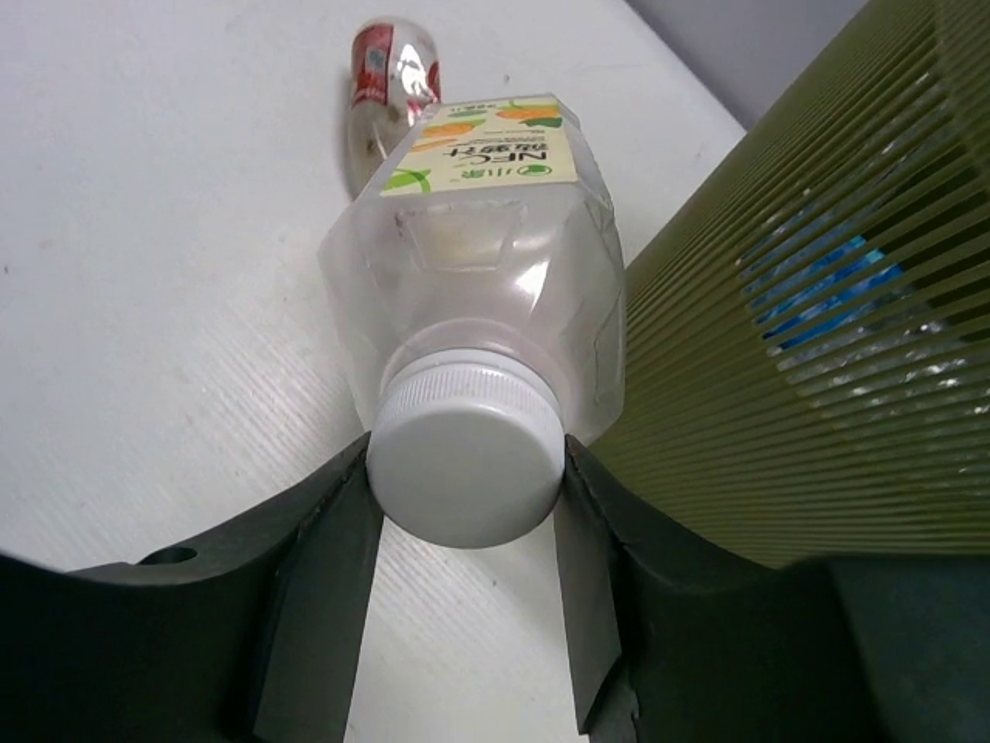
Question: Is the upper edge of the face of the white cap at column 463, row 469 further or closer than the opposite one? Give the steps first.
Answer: Normal (right, down, forward): x=0.01, y=0.39, z=-0.92
Result: Closer

